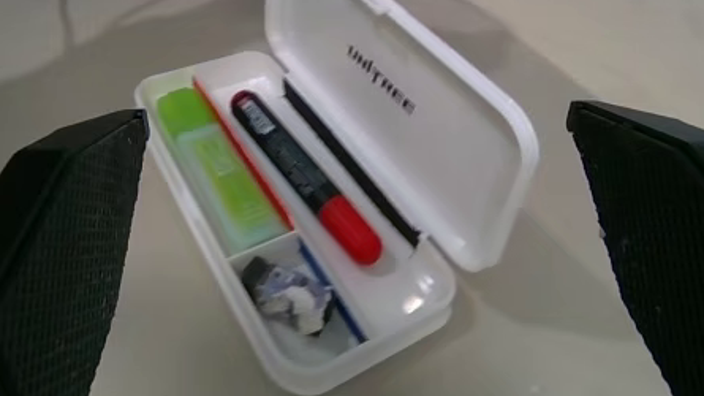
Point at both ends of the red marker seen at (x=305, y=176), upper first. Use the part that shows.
(x=236, y=94) and (x=376, y=260)
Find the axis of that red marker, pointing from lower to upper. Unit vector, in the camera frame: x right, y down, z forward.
(-0.59, -0.66, 0.46)
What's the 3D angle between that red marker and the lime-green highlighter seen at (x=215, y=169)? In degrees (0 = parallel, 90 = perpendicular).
6 deg
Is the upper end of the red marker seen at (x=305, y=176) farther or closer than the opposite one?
farther
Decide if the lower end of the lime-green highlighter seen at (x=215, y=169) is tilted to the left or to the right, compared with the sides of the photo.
right
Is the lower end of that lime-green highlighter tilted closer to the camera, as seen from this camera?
yes
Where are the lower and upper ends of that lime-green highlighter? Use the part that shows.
(x=259, y=248) and (x=171, y=91)
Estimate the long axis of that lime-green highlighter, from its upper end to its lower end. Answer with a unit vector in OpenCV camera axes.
(0.51, 0.68, -0.52)
